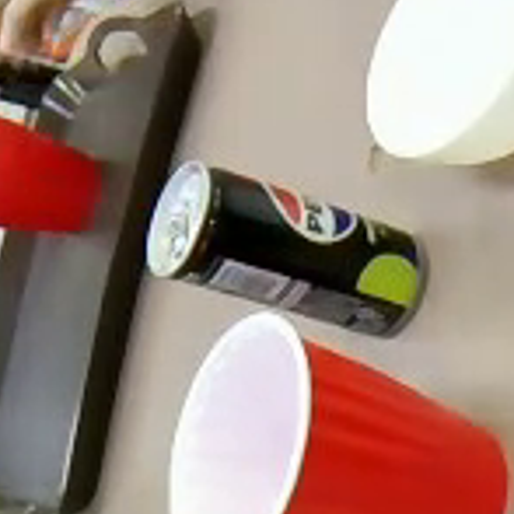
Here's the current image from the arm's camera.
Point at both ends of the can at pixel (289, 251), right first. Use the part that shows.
(420, 297) and (156, 209)
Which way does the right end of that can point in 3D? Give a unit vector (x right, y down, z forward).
[0.85, 0.29, 0.44]
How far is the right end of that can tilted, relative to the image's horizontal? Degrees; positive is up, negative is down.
-19
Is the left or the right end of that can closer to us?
The left end
